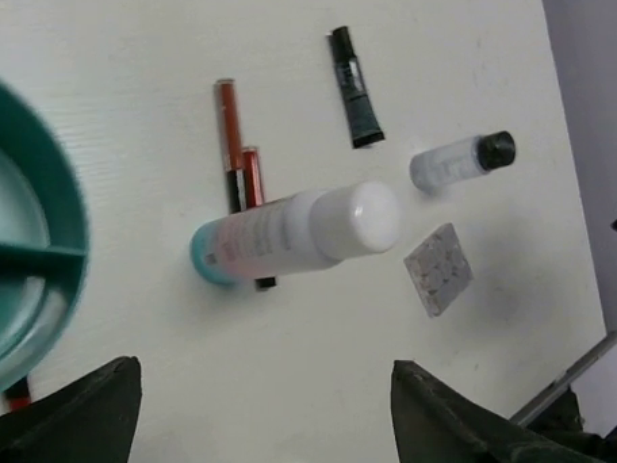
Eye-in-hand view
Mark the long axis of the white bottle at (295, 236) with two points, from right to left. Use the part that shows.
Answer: (400, 212) and (192, 259)
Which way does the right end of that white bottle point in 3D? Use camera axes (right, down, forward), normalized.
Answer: (0.69, -0.15, -0.71)
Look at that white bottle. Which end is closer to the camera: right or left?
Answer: right
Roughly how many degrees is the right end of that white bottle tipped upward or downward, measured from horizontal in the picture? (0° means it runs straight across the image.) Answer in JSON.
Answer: {"direction": "up", "degrees": 13}
